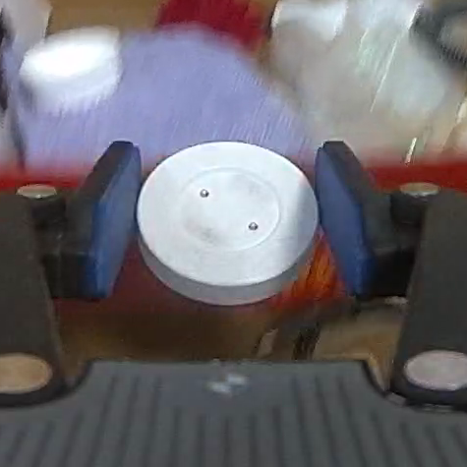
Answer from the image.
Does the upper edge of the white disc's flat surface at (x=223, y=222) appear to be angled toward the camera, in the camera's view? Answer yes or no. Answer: No.
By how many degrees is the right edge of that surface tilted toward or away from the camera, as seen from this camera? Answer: Toward the camera by 2 degrees.
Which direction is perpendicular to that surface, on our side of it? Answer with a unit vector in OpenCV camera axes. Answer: (-0.02, -0.54, -0.84)
